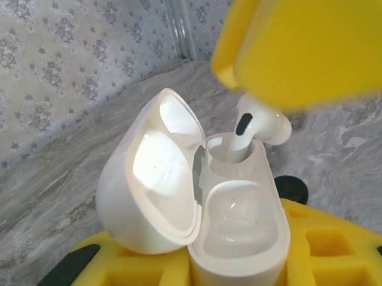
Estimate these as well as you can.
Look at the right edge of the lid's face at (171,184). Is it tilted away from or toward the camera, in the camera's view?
away from the camera
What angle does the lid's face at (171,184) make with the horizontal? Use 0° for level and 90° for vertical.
52°
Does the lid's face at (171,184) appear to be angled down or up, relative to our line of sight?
up
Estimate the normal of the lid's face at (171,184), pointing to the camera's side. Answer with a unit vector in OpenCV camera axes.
(0.65, -0.54, -0.53)
